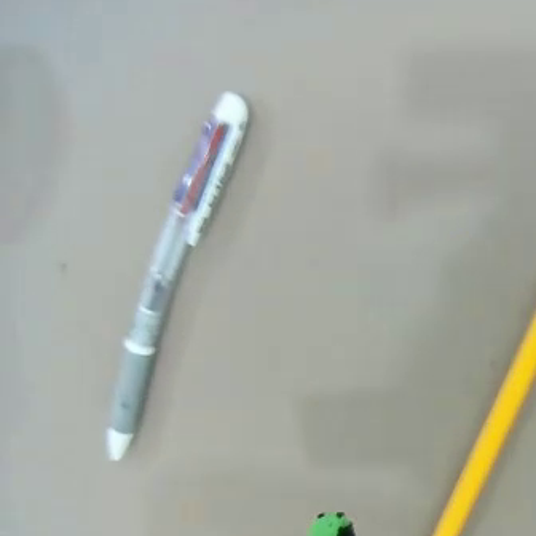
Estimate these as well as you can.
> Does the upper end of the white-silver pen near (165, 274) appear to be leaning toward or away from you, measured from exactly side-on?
Toward me
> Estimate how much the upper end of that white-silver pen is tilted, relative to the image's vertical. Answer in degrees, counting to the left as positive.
-19
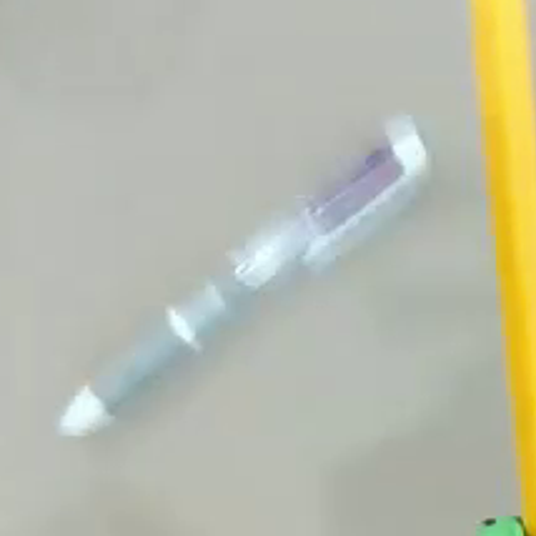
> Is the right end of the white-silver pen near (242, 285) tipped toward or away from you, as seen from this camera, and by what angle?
Toward me by 7 deg
